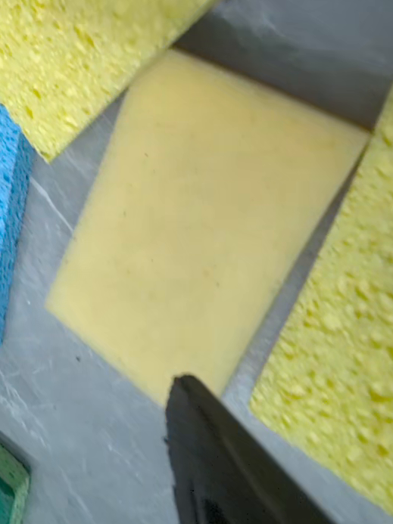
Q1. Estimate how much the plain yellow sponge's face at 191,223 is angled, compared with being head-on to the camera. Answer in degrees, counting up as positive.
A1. -15

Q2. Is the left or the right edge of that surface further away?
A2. Left

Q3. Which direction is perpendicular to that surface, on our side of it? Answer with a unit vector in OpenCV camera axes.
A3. x=-0.31, y=0.30, z=-0.90

